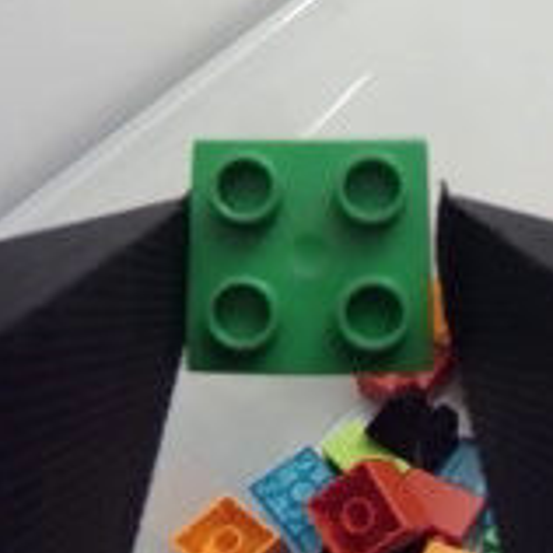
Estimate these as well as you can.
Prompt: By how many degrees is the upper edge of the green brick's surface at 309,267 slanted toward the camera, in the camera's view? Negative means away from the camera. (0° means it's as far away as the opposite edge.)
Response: 3

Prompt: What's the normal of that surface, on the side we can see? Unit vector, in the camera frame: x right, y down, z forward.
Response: [-0.03, 0.07, -1.00]

